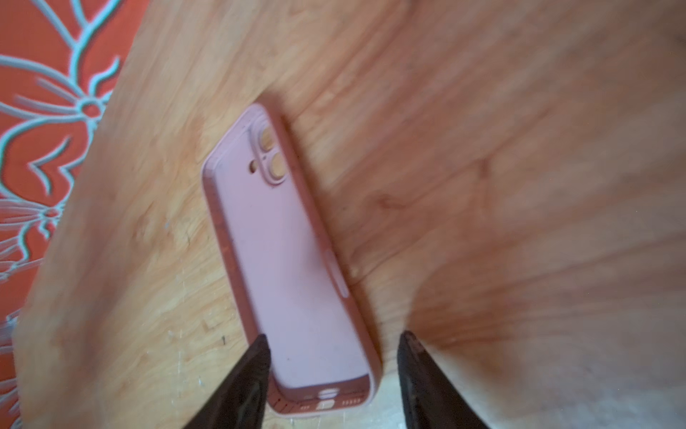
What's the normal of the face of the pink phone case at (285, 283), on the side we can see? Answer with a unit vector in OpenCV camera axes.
[-0.49, 0.05, -0.87]
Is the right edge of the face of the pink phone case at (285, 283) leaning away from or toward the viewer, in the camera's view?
toward
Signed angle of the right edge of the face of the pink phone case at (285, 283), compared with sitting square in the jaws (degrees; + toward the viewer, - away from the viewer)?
32
